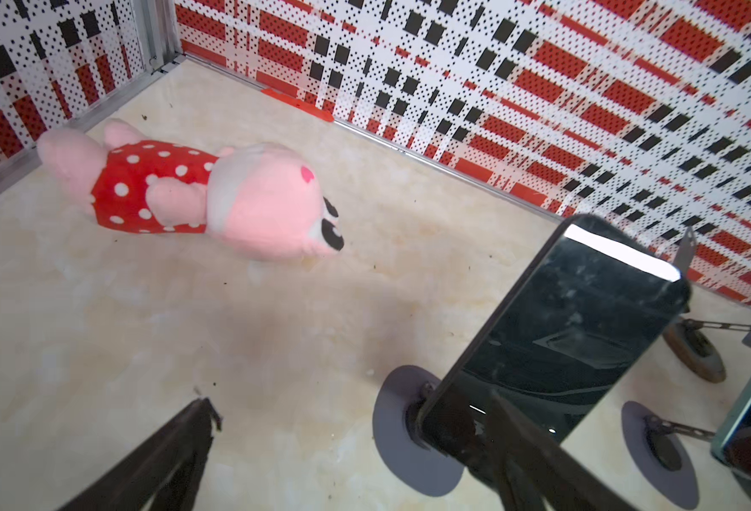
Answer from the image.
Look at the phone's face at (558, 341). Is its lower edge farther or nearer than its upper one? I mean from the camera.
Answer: farther
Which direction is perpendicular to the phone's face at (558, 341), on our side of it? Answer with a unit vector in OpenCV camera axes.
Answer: x=0.00, y=0.18, z=-0.98
